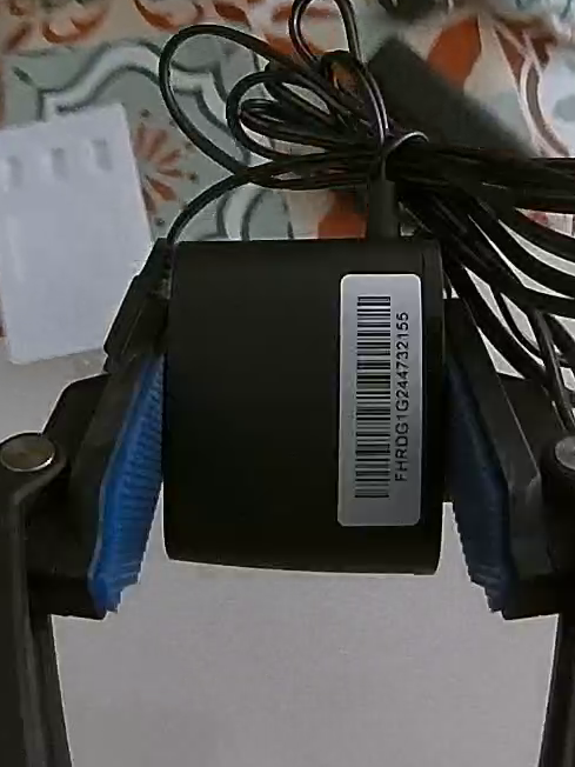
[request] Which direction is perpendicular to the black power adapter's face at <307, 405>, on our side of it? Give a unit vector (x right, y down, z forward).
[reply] x=-0.08, y=-0.01, z=-1.00
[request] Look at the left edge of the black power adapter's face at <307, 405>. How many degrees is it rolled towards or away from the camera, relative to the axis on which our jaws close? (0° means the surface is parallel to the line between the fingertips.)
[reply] away by 4°
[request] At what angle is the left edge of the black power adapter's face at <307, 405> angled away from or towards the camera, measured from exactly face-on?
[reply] away by 3°
